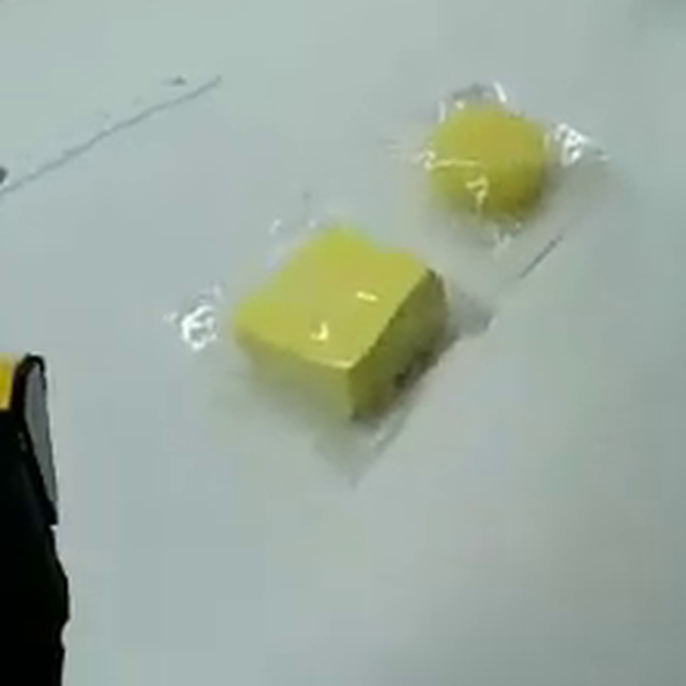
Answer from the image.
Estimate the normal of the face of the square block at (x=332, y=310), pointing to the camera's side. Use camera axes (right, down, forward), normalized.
(-0.16, -0.64, -0.75)
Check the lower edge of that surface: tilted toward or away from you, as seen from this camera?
toward
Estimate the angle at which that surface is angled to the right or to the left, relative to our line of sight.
left by 13°
